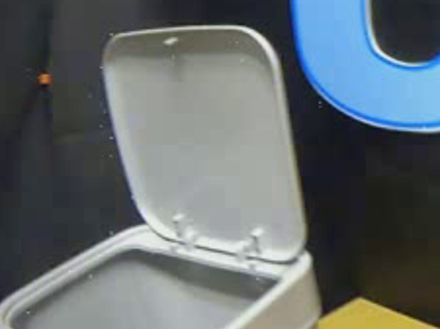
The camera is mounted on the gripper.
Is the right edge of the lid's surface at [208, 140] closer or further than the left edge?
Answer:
Closer.
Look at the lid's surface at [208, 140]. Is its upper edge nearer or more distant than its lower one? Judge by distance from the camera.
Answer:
Nearer.
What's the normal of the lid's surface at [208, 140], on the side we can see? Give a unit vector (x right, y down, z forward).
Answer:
(-0.69, 0.32, -0.65)
